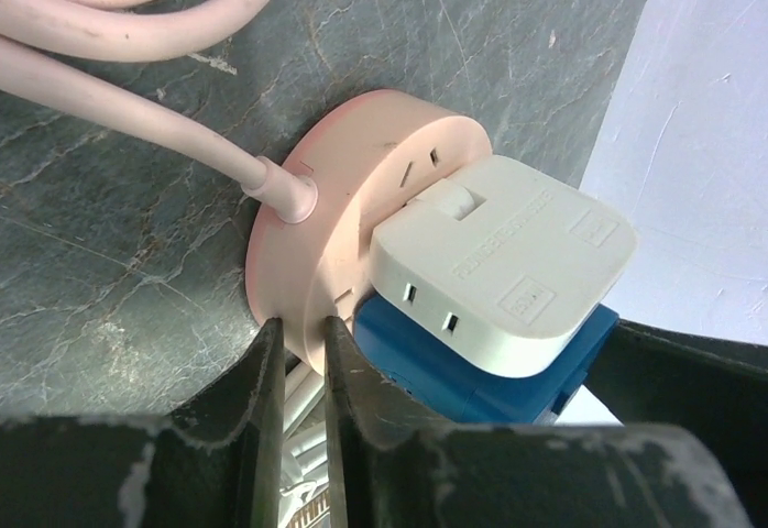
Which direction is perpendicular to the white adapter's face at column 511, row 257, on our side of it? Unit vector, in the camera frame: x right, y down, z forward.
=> (0.09, -0.67, -0.73)
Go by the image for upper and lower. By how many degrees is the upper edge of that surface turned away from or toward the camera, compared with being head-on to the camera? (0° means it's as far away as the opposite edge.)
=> away by 45 deg
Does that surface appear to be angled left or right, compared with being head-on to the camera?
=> right
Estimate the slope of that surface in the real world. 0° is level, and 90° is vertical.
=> 84 deg
